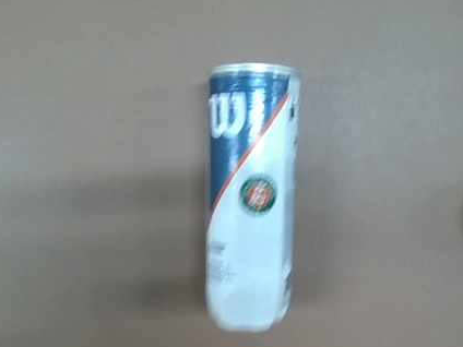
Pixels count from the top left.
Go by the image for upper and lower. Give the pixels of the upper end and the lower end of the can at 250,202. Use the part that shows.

250,64 and 249,330

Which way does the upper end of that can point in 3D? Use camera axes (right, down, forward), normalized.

x=0.00, y=-1.00, z=-0.05

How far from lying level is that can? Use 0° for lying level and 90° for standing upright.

0°

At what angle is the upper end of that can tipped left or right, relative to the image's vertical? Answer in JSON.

{"direction": "none", "degrees": 0}

